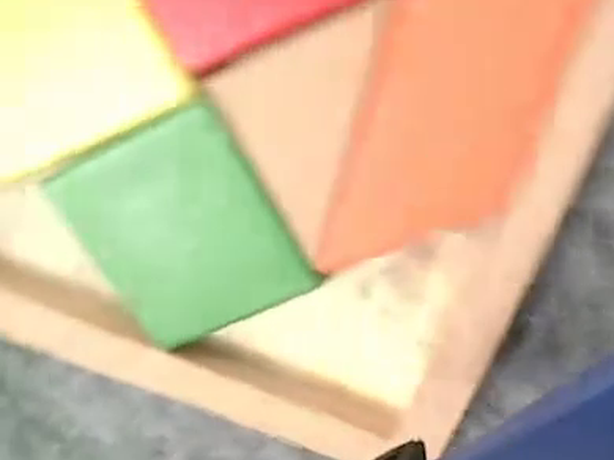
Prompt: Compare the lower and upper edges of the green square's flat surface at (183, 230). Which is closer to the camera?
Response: The upper edge

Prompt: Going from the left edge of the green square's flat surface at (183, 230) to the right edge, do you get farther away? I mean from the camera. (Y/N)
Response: N

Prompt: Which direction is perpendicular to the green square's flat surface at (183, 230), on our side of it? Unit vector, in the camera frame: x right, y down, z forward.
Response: [-0.24, 0.33, -0.91]

